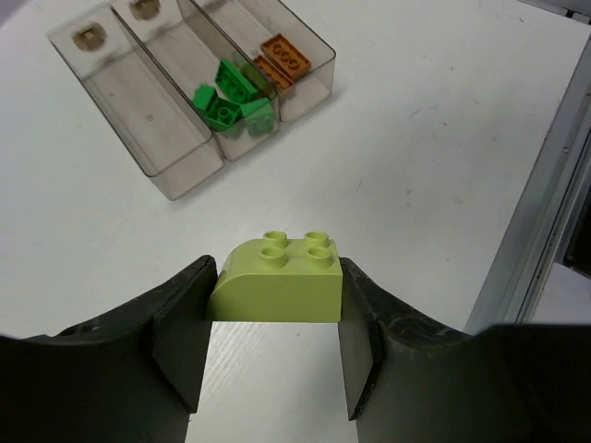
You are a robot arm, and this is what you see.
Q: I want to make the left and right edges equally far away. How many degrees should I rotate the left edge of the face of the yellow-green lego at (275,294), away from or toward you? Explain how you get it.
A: Normal (right, down, forward): x=-0.01, y=0.39, z=-0.92
Result: turn it 4 degrees toward me
